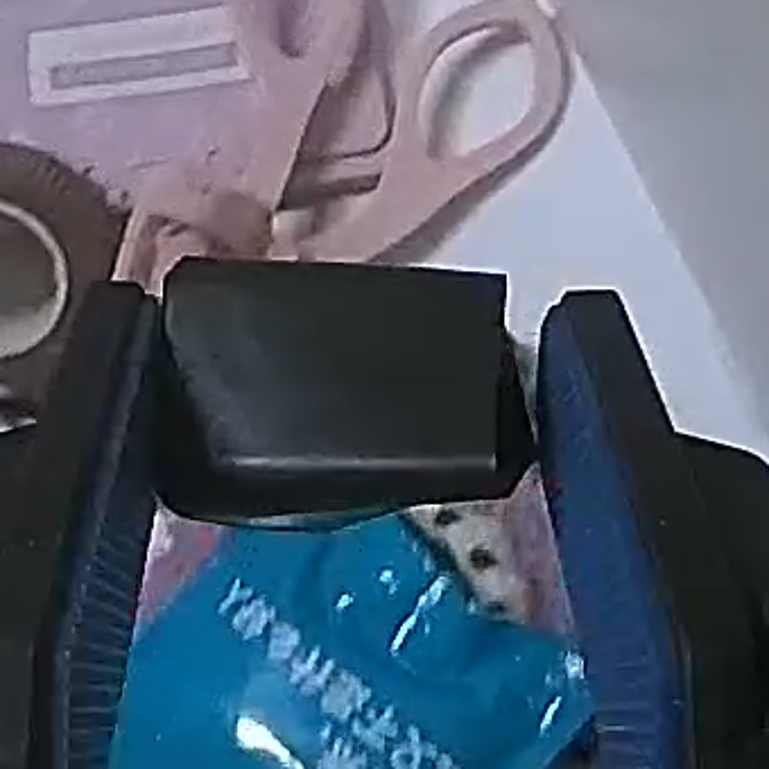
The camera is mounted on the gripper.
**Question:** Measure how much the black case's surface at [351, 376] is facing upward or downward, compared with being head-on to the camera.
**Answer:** 30° upward.

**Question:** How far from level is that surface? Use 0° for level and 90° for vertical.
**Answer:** 15°.

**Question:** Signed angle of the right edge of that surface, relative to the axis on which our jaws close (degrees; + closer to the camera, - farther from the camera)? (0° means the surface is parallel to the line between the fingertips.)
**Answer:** -1

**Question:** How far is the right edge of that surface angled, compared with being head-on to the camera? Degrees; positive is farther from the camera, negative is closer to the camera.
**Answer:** 2

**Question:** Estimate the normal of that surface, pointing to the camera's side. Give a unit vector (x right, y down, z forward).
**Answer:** x=0.04, y=-0.49, z=-0.87

